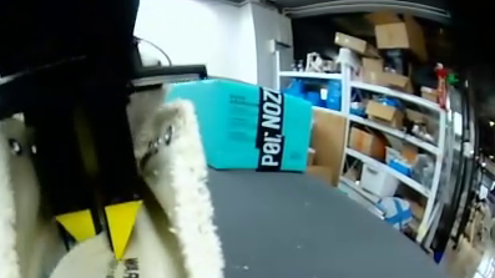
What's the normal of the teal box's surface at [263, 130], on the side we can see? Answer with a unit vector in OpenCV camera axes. [0.58, 0.17, -0.79]
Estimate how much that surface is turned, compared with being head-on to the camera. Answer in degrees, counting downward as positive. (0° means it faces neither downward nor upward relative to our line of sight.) 11
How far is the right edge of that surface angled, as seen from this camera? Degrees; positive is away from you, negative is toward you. 40
